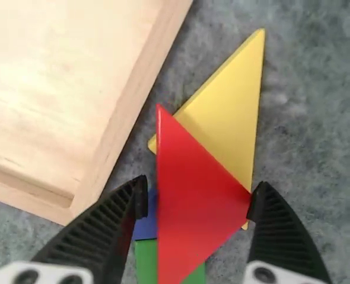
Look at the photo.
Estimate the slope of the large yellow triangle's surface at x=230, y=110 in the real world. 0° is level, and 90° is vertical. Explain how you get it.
Normal (right, down, forward): [0.10, 0.28, -0.95]
Up: [0.10, 0.27, -0.96]
Result: 1°.
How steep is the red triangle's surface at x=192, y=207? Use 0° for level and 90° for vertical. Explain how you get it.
Normal (right, down, forward): [0.12, 0.32, -0.94]
Up: [0.10, 0.27, -0.96]
Result: 3°.
